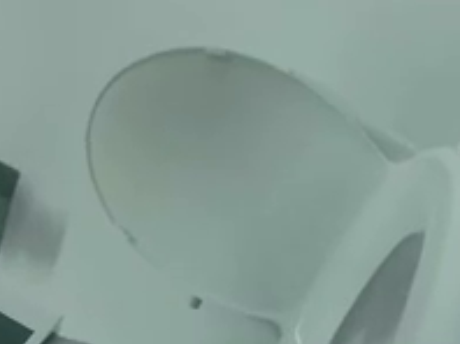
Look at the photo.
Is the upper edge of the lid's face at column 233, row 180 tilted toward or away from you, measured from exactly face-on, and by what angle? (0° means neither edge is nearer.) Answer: 7° toward me
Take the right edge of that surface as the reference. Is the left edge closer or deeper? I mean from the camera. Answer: Deeper
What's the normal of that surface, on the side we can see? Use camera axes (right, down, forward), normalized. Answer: x=-0.21, y=0.11, z=-0.97
